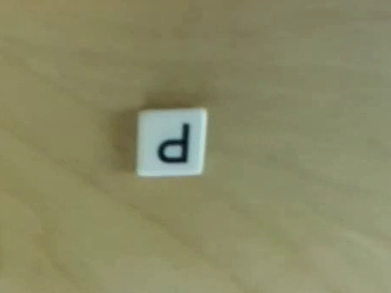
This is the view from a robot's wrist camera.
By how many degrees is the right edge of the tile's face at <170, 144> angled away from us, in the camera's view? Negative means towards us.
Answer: 6
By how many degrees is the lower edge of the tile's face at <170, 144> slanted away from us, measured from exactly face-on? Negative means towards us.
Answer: 11
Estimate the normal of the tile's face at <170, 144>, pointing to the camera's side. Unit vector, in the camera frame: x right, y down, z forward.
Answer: x=0.14, y=0.19, z=-0.97
